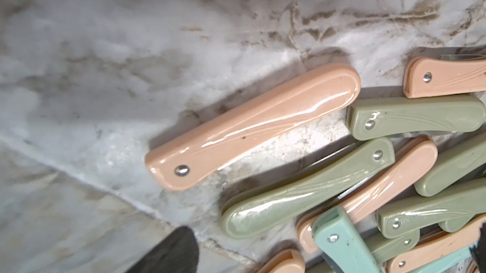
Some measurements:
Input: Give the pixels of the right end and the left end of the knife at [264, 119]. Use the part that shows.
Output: [357, 73] and [150, 176]
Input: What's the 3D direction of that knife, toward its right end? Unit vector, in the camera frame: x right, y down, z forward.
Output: (0.90, -0.41, -0.16)
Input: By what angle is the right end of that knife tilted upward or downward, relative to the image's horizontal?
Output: 26 degrees up
